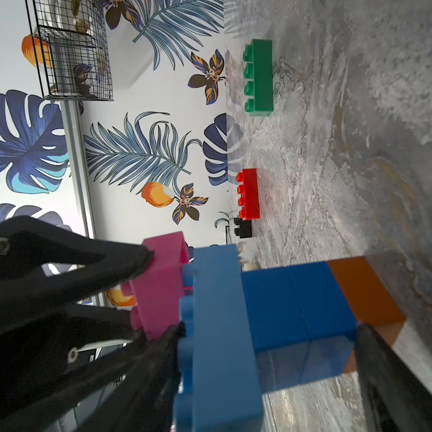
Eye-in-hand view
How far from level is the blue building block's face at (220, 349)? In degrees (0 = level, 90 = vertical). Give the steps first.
Normal (right, down, forward): x=-0.04, y=-0.81, z=-0.58
Up: x=-1.00, y=0.06, z=-0.04
Result: 89 deg
